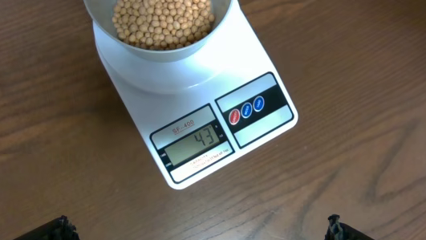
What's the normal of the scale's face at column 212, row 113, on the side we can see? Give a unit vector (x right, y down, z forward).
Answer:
[0.17, -0.12, -0.98]
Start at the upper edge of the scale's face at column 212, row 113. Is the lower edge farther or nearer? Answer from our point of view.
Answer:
Nearer
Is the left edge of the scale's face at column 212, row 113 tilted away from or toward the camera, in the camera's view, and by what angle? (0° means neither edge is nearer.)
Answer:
10 degrees toward
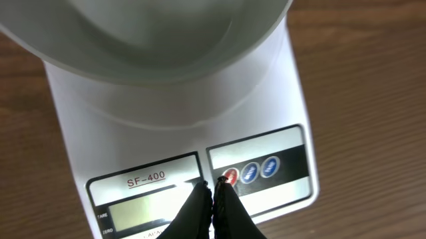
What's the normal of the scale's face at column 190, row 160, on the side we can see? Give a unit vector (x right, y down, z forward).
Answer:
[0.17, 0.07, -0.98]
